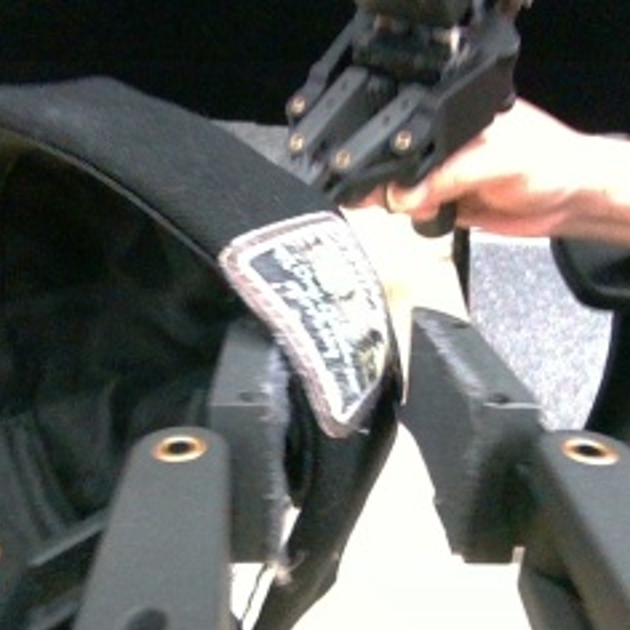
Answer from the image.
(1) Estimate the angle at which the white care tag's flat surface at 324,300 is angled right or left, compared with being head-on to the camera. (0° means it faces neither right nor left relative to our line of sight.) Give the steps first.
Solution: Normal (right, down, forward): [0.65, -0.26, -0.71]
Result: 44° right
